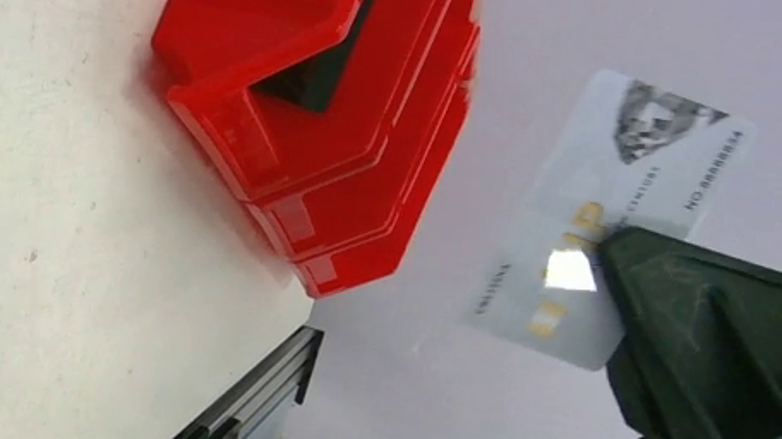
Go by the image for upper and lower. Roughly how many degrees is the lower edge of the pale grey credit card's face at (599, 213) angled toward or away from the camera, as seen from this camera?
away by 8 degrees
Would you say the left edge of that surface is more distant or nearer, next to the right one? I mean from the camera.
nearer
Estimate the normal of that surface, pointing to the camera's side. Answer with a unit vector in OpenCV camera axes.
(0.27, 0.12, -0.95)
